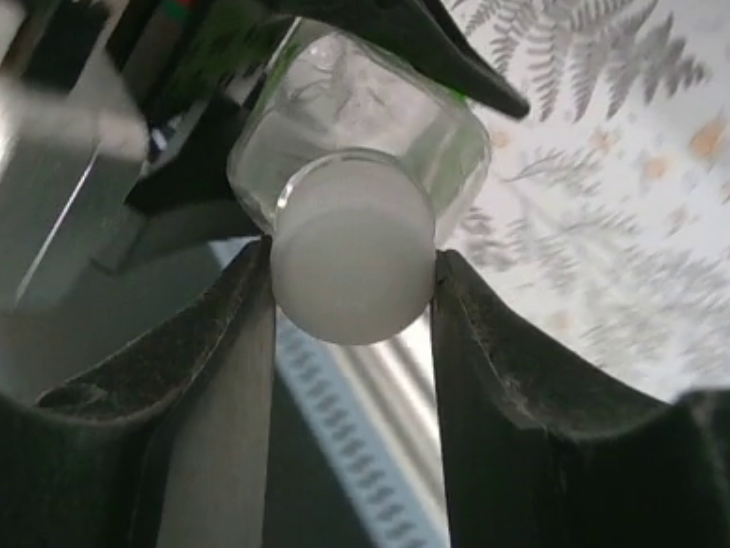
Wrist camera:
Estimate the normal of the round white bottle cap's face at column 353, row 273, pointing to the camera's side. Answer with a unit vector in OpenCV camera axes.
(0.03, 0.49, -0.87)

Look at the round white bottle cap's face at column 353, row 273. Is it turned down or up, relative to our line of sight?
down

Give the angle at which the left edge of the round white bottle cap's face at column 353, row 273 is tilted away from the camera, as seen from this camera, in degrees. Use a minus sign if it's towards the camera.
-1

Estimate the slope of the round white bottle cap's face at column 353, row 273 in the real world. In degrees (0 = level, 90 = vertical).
47°

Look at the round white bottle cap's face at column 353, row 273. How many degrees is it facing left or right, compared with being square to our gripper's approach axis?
right by 2°

